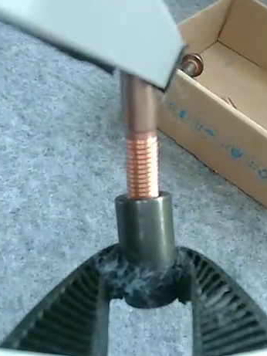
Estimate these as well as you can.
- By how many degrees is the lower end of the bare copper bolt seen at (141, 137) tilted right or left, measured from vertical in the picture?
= right by 2 degrees
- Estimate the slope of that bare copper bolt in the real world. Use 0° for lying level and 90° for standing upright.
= 44 degrees
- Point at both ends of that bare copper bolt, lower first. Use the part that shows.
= (143, 198) and (139, 73)
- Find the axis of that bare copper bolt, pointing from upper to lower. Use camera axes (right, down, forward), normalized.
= [0.03, 0.99, 0.17]
